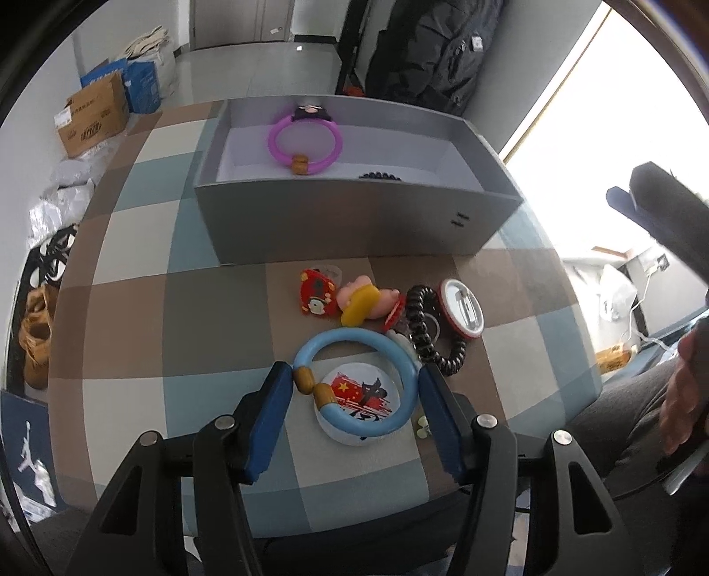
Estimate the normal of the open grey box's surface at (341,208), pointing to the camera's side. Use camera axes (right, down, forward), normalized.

[0.18, 0.89, -0.43]

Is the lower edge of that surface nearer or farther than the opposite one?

Farther.

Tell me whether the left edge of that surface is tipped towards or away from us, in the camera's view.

Towards.

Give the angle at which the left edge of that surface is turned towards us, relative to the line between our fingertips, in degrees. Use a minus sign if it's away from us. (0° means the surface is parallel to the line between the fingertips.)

10

